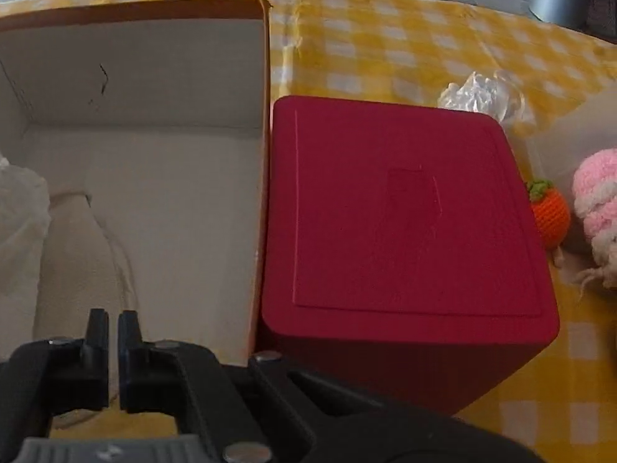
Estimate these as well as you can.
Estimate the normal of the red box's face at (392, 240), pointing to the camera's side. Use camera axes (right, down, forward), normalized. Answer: x=0.12, y=-0.57, z=-0.81
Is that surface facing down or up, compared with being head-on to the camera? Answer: Up.
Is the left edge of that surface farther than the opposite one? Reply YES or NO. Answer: NO
